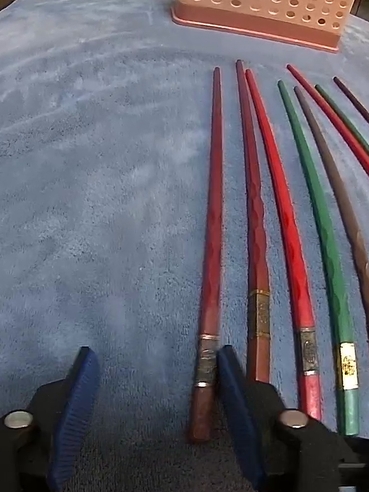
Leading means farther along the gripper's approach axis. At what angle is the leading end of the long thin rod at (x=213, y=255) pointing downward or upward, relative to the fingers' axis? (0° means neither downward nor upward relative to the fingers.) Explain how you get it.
Ends: upper (x=216, y=67); lower (x=197, y=442)
Axis, lower to upper (right, down, forward): [0.09, -0.84, 0.54]
Fingers: [-0.10, -0.21, 0.97]
Result: 46 deg upward
